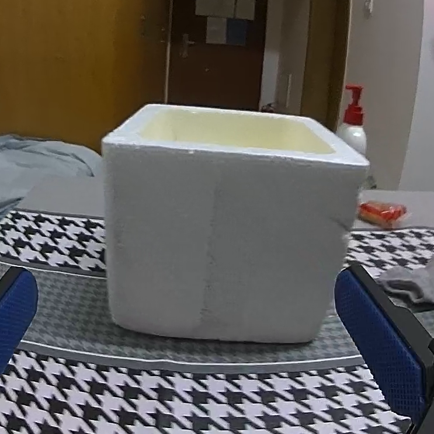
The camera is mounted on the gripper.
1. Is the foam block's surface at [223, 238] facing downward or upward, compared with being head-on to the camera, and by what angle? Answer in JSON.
{"direction": "down", "degrees": 30}
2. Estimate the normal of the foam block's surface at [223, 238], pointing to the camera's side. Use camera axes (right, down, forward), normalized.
x=0.01, y=0.44, z=-0.90
